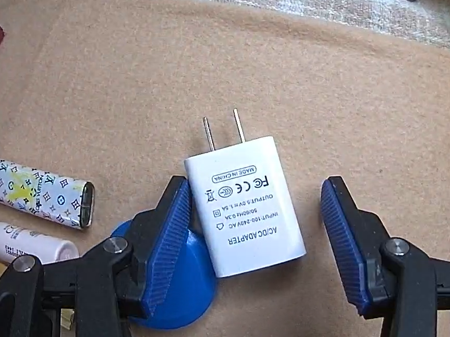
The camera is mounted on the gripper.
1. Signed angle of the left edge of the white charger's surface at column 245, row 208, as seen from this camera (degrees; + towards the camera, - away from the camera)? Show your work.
Normal (right, down, forward): [-0.13, -0.10, -0.99]
Result: -4
